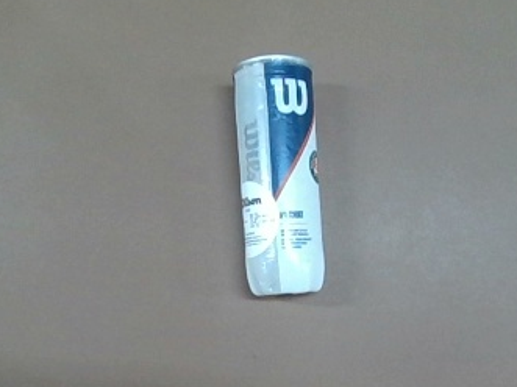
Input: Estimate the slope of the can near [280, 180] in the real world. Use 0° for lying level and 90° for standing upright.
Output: 0 deg
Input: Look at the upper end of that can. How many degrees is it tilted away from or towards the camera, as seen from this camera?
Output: Away from the camera by 10 deg
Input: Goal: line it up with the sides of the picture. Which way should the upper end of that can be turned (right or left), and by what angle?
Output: Turn it right by 4 deg
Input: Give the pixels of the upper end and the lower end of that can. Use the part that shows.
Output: [271, 55] and [288, 293]
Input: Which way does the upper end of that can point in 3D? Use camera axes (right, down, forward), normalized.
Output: [-0.07, -0.99, 0.15]
